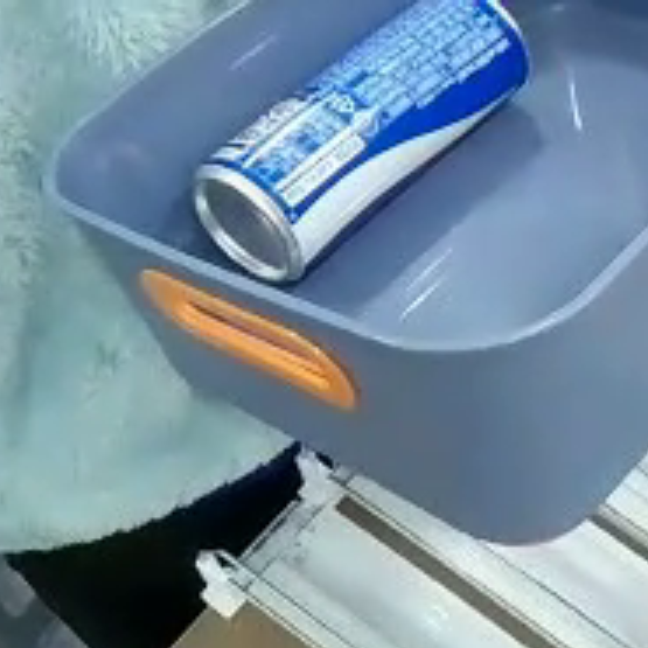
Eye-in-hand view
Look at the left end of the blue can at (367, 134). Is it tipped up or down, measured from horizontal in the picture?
Down.

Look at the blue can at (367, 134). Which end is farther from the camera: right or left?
Right.

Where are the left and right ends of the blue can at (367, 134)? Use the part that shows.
(217, 243) and (522, 31)

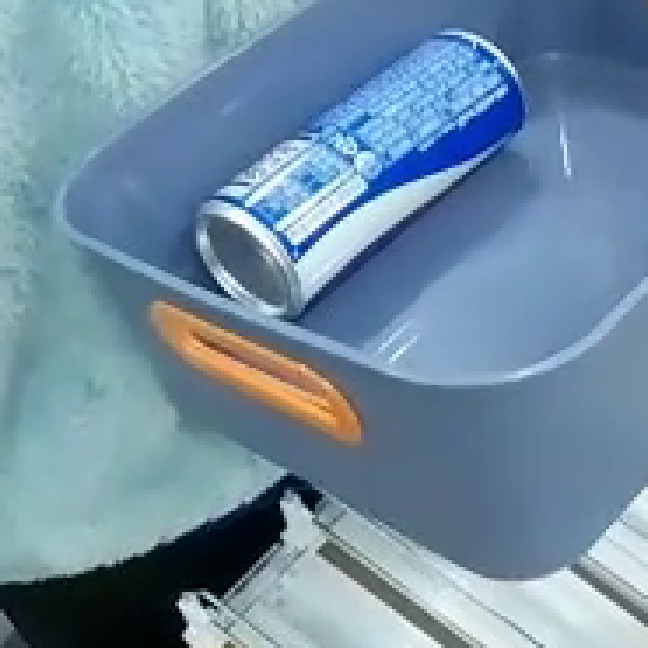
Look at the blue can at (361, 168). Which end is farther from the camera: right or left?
Right.

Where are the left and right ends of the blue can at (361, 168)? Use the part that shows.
(225, 289) and (501, 51)

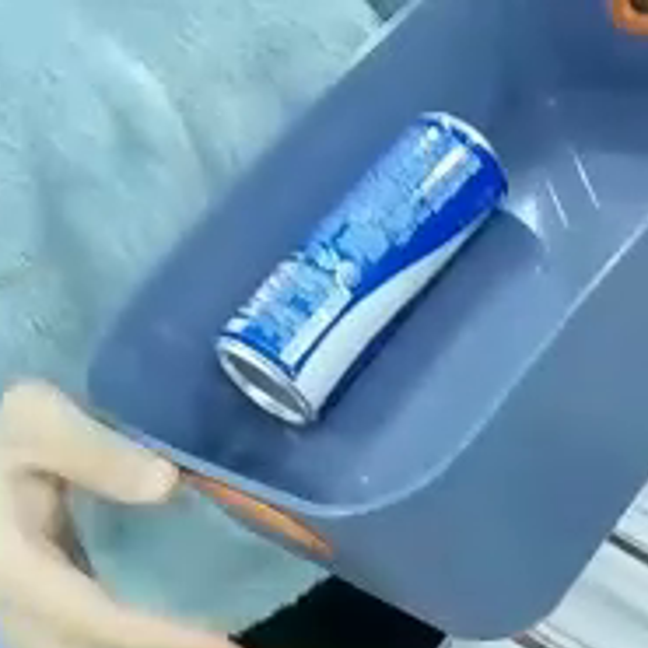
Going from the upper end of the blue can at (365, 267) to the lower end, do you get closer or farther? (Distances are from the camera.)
Closer.

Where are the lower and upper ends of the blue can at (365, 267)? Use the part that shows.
(253, 402) and (483, 137)

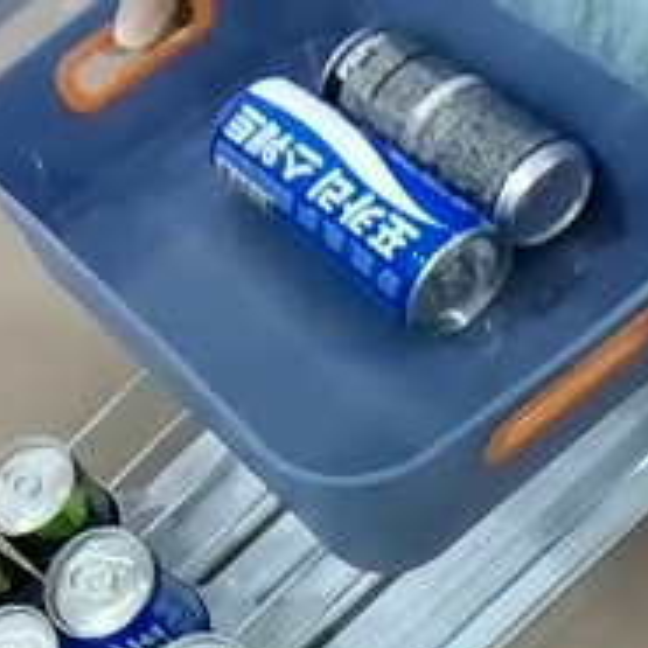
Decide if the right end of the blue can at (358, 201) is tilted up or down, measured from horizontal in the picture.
Down.

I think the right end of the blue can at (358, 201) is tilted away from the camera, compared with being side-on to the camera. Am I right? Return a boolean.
False

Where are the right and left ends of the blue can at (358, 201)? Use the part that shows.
(485, 304) and (229, 103)

